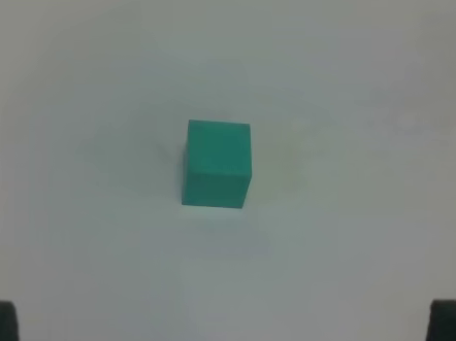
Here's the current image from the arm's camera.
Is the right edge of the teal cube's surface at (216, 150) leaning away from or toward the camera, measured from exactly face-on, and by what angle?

Away from the camera by 8 degrees.

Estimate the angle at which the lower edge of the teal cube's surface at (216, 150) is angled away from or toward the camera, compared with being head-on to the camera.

Toward the camera by 35 degrees.

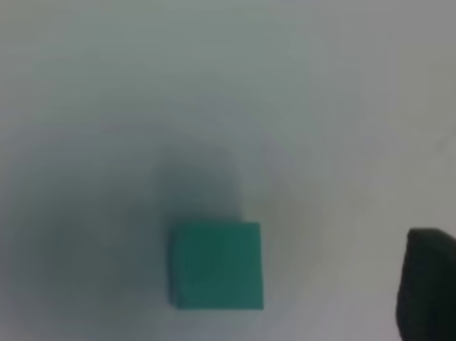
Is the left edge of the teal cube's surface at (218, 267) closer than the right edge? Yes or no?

Yes.

